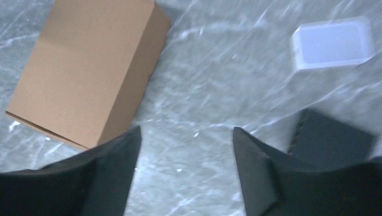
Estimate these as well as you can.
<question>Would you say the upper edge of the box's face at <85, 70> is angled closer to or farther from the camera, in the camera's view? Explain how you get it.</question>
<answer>Normal (right, down, forward): [-0.15, -0.12, -0.98]
Result: farther from the camera</answer>
